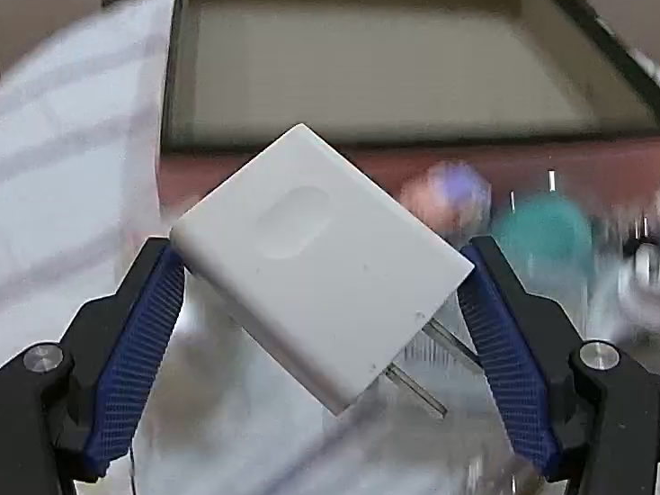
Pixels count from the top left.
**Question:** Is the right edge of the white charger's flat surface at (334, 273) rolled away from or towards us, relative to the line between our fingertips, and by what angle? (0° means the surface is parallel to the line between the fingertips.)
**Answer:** 1 degree away

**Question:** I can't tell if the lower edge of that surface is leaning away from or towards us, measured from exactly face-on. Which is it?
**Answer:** towards

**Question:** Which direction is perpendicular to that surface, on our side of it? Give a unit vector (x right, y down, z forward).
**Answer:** (0.05, -0.39, -0.92)

